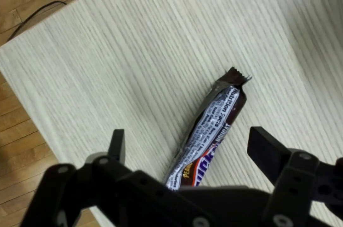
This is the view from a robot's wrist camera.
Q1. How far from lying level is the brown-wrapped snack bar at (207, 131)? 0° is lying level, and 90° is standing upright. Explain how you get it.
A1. Ends: upper (238, 69); lower (176, 192)
Axis, lower to upper (right, down, forward): [0.42, -0.90, -0.14]
Up: [0.08, 0.20, -0.98]
Result: 1°

